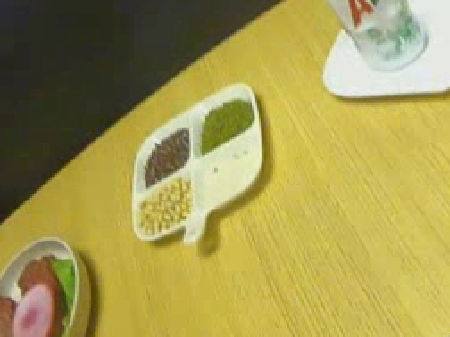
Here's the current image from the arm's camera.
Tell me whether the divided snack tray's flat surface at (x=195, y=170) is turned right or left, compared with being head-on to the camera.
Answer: left
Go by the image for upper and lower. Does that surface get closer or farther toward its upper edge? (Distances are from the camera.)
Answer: farther
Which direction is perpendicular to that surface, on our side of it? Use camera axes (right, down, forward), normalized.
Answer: x=-0.60, y=-0.56, z=-0.57
